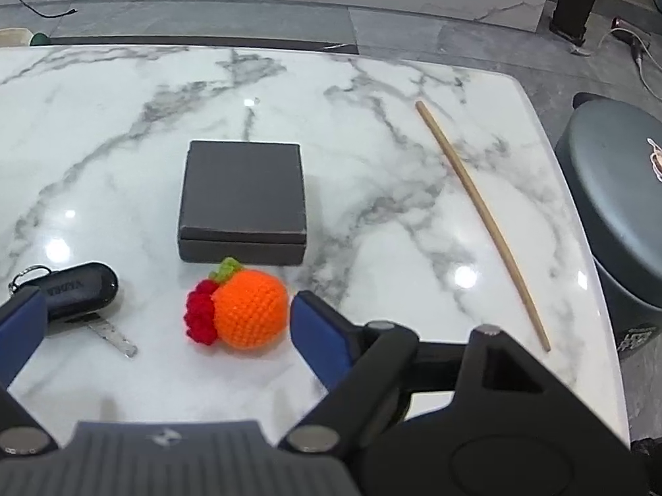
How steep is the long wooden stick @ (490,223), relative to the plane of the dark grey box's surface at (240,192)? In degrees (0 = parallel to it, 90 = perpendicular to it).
1°
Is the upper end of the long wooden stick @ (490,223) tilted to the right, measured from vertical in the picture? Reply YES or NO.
NO
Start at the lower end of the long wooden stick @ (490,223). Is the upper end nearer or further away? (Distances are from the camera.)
further away
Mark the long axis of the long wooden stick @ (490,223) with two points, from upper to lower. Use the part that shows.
(417,101) and (548,351)
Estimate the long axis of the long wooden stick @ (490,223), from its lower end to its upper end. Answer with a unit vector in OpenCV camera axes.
x=-0.29, y=-0.82, z=0.49
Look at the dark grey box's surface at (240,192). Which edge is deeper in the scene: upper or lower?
upper
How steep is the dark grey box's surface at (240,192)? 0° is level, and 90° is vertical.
1°
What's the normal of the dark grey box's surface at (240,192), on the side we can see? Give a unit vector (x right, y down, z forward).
x=0.18, y=-0.54, z=-0.82
